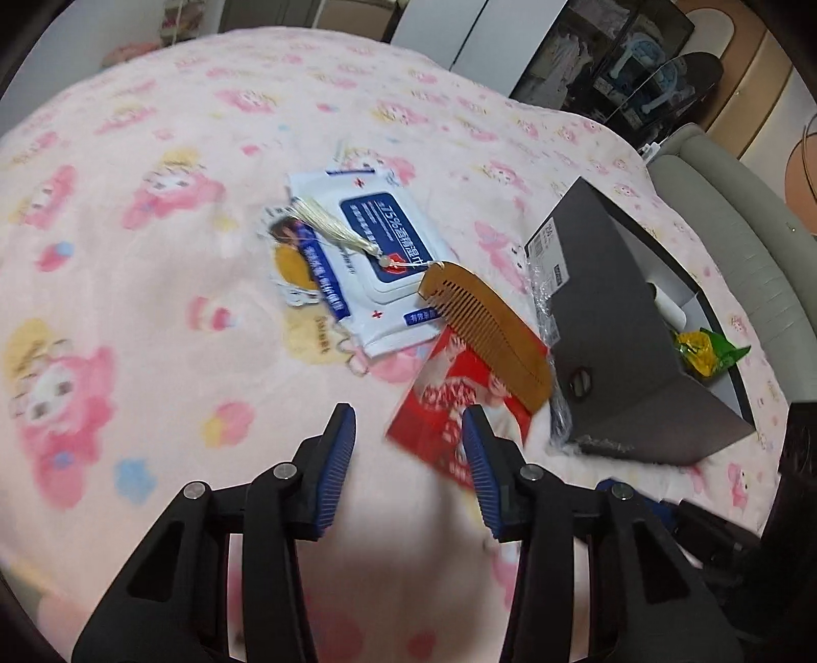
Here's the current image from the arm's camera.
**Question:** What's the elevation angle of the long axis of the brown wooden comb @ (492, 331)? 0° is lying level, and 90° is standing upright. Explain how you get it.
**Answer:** Ends: lower (550, 398); upper (430, 265)
Axis, upper to lower (right, down, forward): [0.70, 0.71, 0.10]
Up: [0.38, -0.50, -0.78]
Result: 10°

